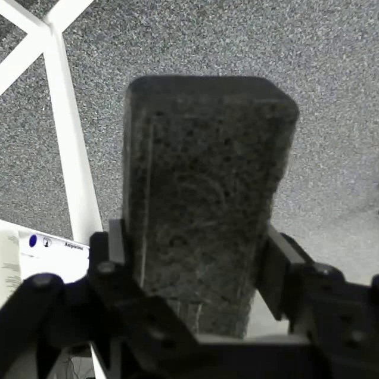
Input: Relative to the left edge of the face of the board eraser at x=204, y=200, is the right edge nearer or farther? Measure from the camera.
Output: Farther
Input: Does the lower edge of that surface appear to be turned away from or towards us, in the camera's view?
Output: Away
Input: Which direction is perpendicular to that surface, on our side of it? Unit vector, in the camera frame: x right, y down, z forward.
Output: [0.21, 0.38, -0.90]
